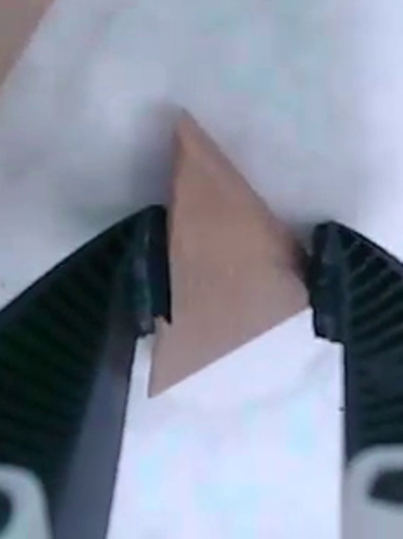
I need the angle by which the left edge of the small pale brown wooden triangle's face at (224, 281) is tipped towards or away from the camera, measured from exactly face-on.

2 degrees away.

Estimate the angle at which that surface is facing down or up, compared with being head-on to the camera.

34 degrees down.

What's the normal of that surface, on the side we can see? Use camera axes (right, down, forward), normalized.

(-0.05, 0.54, -0.84)

